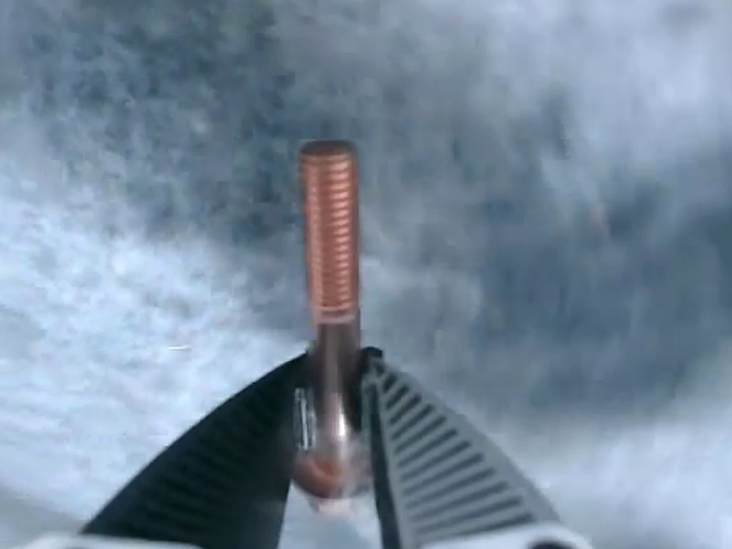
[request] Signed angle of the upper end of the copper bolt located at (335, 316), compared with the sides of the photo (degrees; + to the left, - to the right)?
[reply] 2
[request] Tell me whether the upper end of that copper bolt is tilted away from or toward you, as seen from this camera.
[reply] Toward
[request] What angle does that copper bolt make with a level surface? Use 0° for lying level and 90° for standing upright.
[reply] 13 deg
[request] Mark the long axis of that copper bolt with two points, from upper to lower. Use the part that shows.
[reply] (330, 140) and (340, 497)
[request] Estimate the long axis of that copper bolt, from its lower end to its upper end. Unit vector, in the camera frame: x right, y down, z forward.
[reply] (0.00, -0.91, -0.42)
